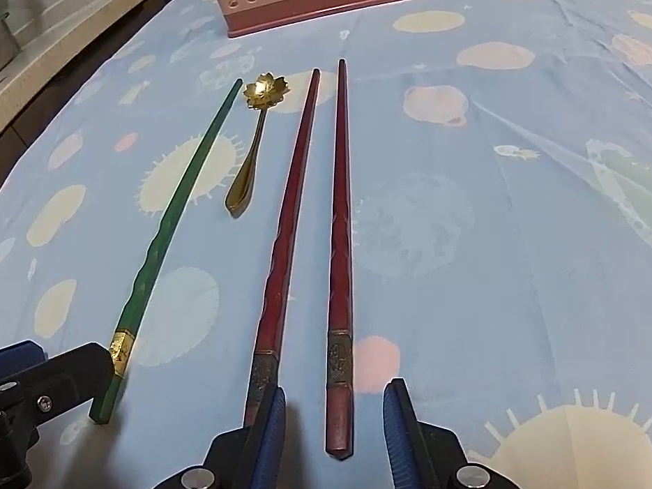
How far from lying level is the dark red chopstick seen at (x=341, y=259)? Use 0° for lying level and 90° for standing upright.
1°

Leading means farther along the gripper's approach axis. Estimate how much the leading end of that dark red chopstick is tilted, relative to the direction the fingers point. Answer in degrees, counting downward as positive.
-40

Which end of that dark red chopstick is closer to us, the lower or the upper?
lower

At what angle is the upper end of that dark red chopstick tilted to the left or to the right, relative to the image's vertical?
0°

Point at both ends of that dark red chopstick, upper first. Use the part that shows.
(x=341, y=59) and (x=339, y=459)

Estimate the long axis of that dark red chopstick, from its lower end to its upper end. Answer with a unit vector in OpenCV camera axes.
[0.03, -0.75, 0.66]

